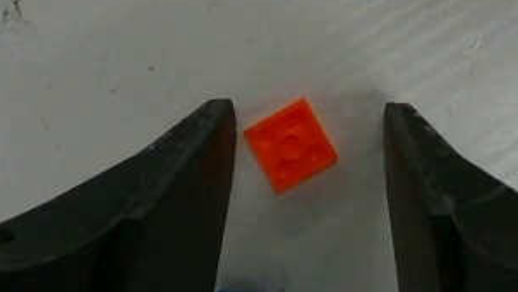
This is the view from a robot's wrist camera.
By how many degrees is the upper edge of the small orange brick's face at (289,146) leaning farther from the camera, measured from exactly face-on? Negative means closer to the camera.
-5
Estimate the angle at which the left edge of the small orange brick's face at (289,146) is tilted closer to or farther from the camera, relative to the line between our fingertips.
1° closer
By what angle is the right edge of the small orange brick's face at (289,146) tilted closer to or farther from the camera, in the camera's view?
3° closer
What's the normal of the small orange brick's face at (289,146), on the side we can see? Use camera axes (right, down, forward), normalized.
x=-0.10, y=0.09, z=-0.99
